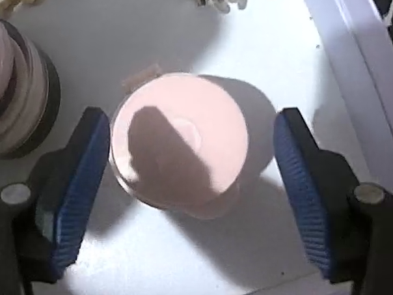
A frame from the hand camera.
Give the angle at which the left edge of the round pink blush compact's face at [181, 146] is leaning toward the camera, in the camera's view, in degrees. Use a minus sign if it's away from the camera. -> -2
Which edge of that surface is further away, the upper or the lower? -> upper
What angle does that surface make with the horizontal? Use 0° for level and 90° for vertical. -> 4°
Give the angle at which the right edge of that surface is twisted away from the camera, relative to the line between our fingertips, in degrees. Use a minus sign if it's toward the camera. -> -1
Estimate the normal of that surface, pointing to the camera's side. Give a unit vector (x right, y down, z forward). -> (-0.01, -0.16, -0.99)
